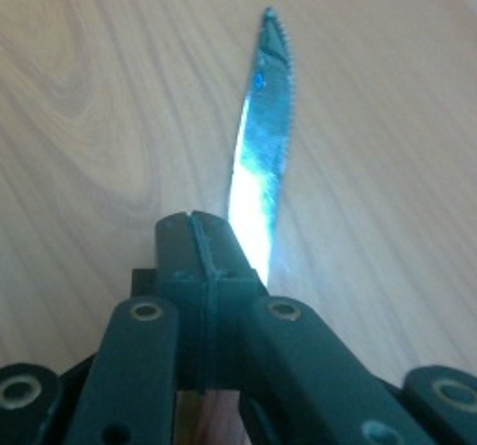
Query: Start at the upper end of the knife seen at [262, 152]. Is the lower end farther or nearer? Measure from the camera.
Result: nearer
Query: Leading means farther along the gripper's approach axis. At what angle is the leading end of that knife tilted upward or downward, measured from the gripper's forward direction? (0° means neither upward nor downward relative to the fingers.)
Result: 62 deg up
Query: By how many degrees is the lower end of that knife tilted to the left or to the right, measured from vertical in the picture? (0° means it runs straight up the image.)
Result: 7 deg left
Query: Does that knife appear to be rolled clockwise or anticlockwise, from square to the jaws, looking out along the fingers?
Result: clockwise
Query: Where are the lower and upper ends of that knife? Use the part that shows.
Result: [246, 280] and [278, 8]
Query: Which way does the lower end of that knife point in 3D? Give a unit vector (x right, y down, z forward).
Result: x=-0.12, y=0.97, z=-0.21
